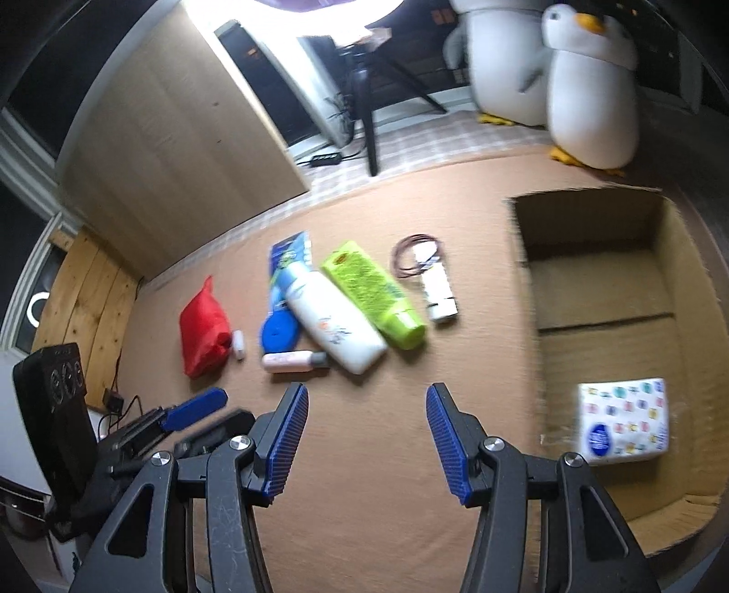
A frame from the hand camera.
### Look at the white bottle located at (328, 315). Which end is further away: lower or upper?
upper

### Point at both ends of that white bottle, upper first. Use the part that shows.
(285, 265) and (371, 364)

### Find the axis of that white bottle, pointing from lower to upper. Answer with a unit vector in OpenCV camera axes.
x=-0.61, y=-0.59, z=0.53

